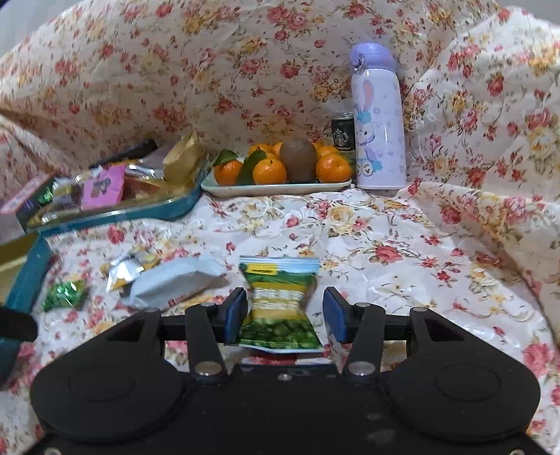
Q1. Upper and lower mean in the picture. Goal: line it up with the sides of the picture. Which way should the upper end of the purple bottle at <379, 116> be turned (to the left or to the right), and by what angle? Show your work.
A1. Ends: upper <371, 42>; lower <381, 191>
Result: Turn it right by 4 deg.

